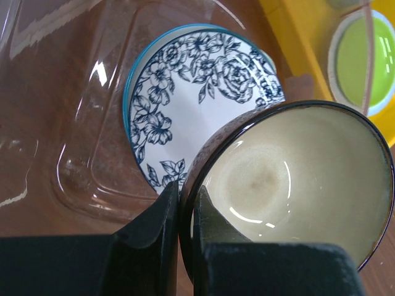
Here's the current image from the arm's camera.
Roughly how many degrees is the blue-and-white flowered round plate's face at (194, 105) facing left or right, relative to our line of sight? Right by 26 deg
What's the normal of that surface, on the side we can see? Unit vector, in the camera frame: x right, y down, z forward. [0.45, 0.07, -0.89]
